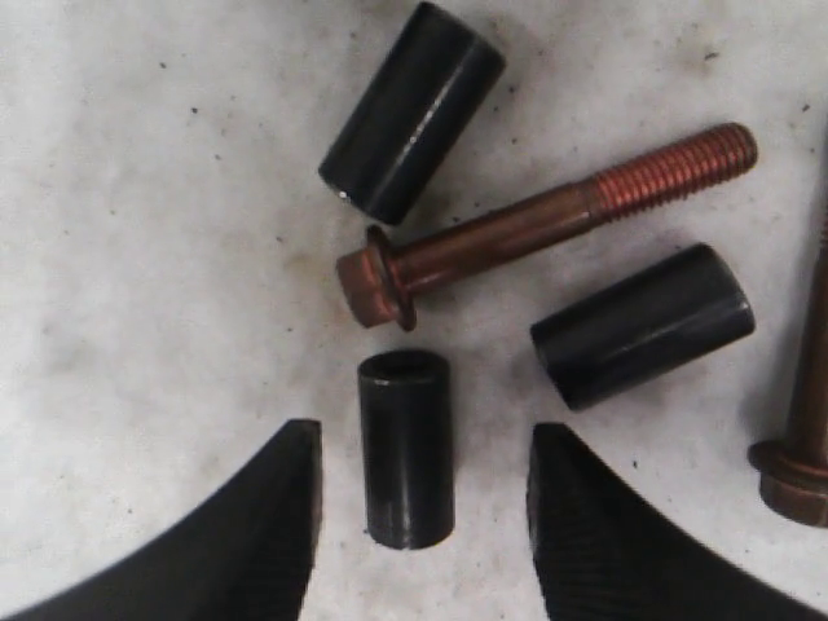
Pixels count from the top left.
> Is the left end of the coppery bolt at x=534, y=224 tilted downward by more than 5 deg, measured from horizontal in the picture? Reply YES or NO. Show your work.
Ends: left x=346, y=298; right x=754, y=138
Result: YES
